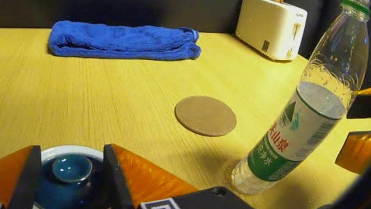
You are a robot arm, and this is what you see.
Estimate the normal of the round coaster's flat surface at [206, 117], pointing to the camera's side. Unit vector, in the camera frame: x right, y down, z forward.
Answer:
x=0.29, y=-0.76, z=-0.58
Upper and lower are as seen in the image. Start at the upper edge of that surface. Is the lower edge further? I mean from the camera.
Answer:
no
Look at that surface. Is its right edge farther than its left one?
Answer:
yes
